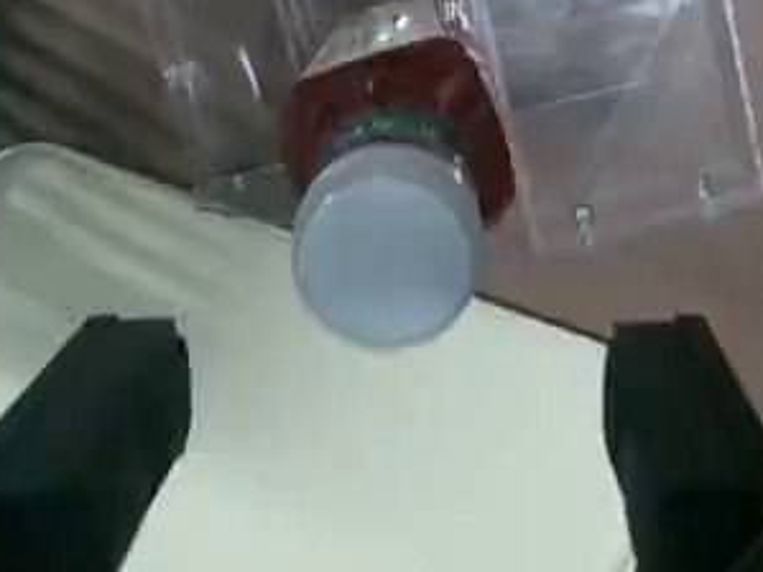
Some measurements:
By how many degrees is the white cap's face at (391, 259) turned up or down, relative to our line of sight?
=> Down by 14 degrees
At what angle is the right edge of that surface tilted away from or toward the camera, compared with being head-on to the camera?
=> Toward by 3 degrees
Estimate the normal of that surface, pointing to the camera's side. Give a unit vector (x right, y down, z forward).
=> (-0.05, 0.27, -0.96)
